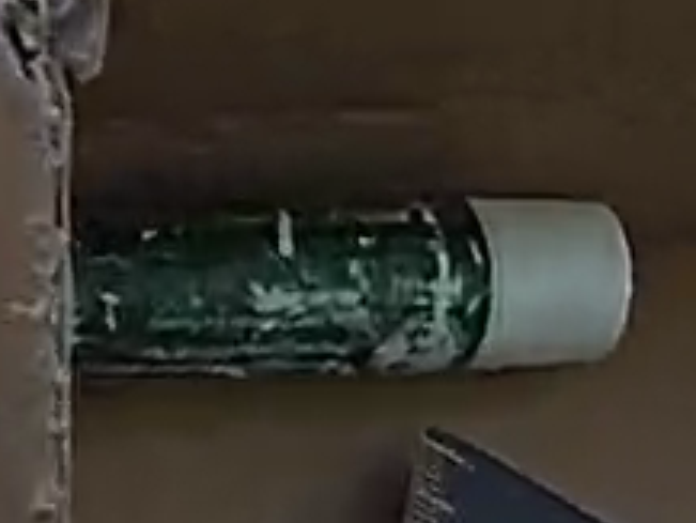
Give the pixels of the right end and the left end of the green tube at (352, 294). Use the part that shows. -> (633, 284) and (65, 301)
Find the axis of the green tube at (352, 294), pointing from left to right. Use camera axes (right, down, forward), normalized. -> x=0.90, y=-0.01, z=0.45
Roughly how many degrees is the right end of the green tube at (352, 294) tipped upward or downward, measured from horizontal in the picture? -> 2 deg up
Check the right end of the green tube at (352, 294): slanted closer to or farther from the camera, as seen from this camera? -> farther
